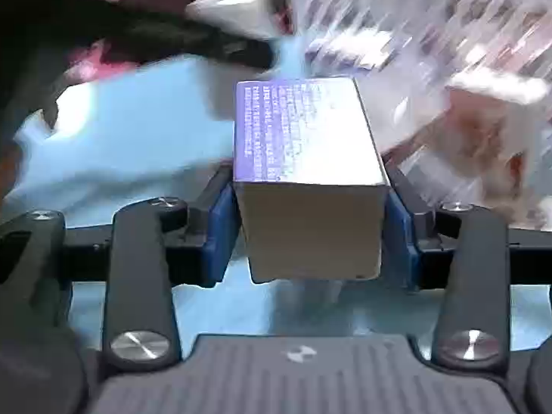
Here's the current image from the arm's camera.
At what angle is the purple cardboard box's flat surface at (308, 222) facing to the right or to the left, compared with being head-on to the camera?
To the left by 3 degrees.
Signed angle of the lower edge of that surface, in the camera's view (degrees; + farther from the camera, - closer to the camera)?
37
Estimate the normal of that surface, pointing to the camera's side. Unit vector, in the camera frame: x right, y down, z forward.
x=-0.10, y=0.57, z=-0.81
